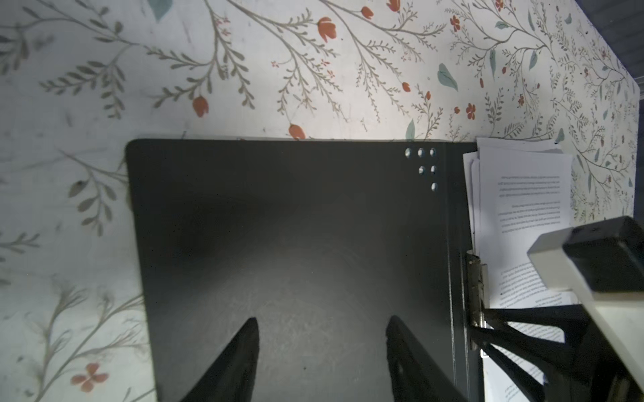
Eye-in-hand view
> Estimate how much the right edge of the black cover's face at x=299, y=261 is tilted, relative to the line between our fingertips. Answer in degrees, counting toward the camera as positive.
-25
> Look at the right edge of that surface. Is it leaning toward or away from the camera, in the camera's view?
Away
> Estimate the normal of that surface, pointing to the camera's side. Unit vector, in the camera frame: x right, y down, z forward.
x=0.44, y=0.01, z=-0.90
